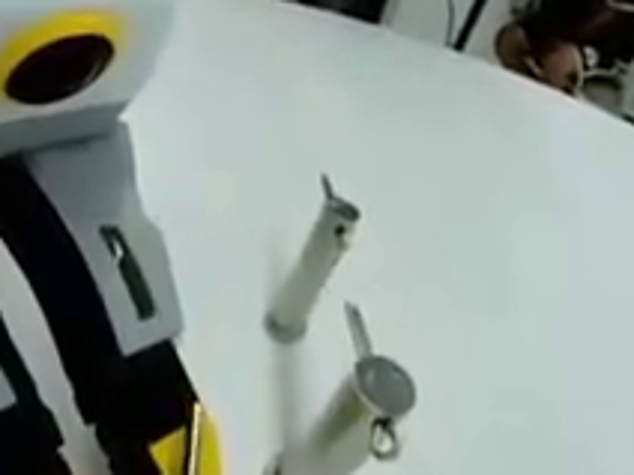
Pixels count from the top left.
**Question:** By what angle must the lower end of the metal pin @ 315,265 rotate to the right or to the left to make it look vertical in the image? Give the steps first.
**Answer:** Ends: lower 275,338; upper 353,191
Result: Turn it 28 deg to the right

